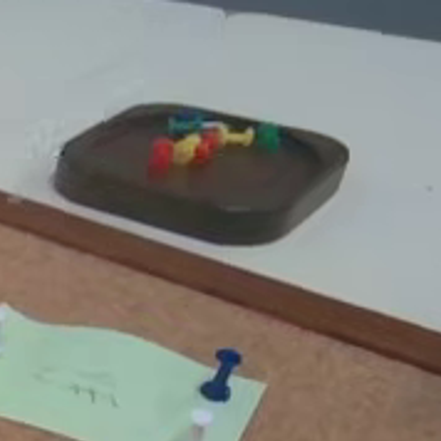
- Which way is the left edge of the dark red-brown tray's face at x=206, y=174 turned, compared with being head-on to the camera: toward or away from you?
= toward
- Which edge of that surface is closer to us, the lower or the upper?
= lower
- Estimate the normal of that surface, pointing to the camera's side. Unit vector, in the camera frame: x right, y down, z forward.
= (0.23, -0.89, -0.40)
